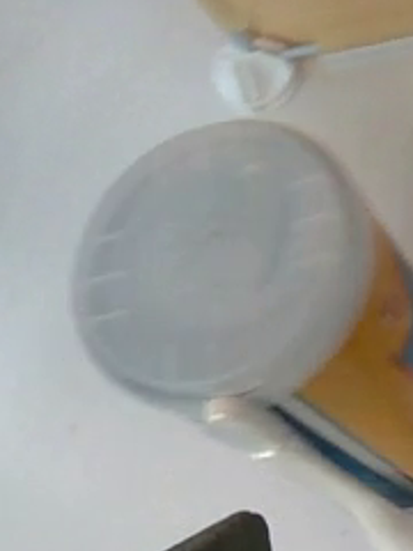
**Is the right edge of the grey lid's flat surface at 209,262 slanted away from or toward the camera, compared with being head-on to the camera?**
toward

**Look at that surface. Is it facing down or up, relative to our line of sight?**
up

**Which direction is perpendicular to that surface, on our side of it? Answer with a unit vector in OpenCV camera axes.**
x=-0.47, y=-0.41, z=-0.79

